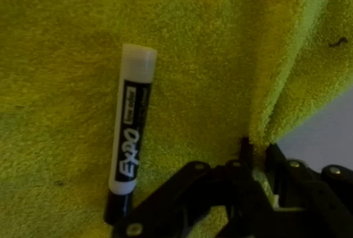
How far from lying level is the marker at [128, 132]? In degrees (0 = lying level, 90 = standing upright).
1 degree
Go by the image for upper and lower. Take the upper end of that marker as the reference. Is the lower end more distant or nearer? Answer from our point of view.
more distant
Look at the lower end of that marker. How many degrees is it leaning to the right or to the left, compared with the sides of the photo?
left by 8 degrees
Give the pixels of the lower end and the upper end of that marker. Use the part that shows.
[115, 224] and [140, 45]
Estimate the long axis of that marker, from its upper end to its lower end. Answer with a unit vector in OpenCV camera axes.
(-0.19, 0.93, 0.32)
